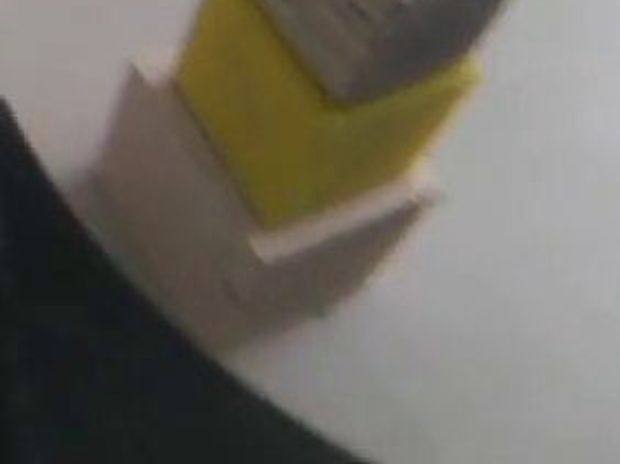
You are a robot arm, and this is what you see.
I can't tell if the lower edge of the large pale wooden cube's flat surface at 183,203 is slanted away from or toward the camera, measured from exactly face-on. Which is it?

away

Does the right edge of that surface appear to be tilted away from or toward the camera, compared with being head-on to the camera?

toward

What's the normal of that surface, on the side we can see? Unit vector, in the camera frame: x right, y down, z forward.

x=-0.78, y=0.36, z=-0.52

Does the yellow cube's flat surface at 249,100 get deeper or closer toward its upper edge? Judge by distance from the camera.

closer

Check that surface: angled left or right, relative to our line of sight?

left

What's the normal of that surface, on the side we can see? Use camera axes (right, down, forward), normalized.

x=-0.77, y=0.35, z=-0.54

